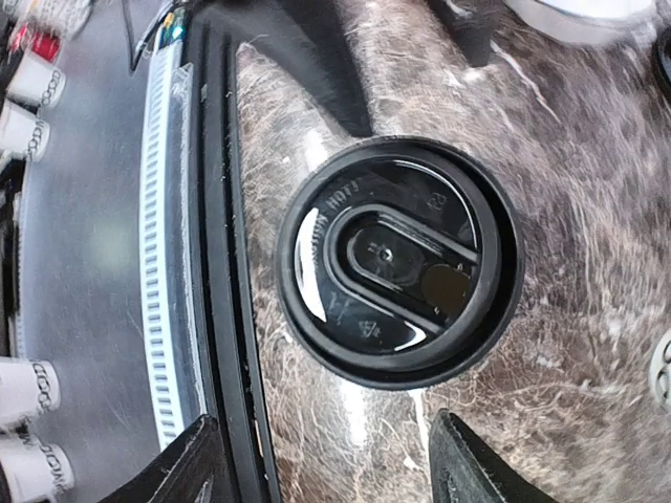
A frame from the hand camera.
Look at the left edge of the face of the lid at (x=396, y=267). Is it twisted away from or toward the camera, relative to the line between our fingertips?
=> away from the camera
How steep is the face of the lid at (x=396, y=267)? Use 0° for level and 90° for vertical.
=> 7 deg
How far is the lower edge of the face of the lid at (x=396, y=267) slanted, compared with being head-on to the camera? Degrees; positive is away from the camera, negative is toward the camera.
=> -7
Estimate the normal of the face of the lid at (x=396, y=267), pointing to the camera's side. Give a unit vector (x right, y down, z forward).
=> [-0.23, -0.17, -0.96]
